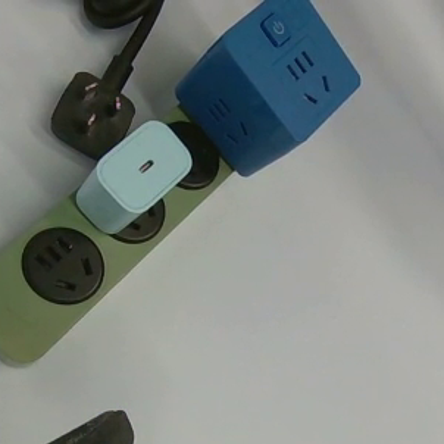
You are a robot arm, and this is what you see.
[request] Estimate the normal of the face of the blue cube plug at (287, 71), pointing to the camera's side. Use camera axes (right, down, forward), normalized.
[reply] [0.39, -0.21, -0.90]
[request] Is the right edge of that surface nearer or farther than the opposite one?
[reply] Farther
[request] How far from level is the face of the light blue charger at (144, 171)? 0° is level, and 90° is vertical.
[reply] 3°
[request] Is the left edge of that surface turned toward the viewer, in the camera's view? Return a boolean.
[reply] True
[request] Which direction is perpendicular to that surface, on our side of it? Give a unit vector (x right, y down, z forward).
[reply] [0.41, -0.22, -0.89]
